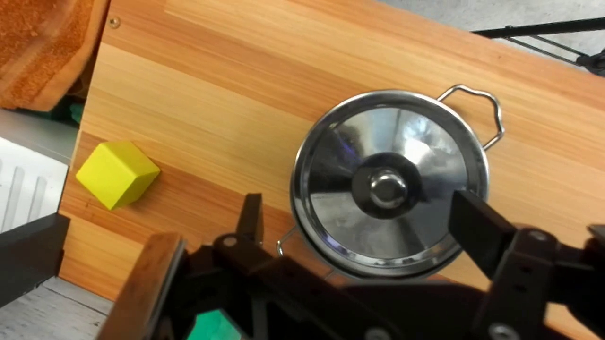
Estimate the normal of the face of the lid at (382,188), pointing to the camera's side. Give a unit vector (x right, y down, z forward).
(-0.13, 0.16, -0.98)
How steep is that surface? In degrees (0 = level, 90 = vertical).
2°
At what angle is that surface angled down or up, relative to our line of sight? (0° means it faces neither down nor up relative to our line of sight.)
13° down
